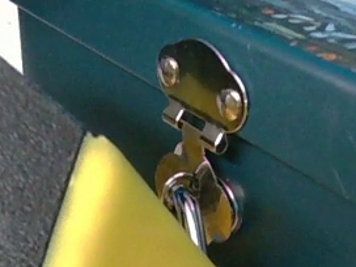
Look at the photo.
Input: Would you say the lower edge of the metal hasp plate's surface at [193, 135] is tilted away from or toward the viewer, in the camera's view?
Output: Away from the viewer.
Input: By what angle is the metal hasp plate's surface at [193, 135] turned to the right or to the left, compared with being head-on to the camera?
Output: To the left by 48 degrees.
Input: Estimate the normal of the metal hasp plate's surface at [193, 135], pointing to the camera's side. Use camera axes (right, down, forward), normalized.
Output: (-0.73, 0.26, -0.63)
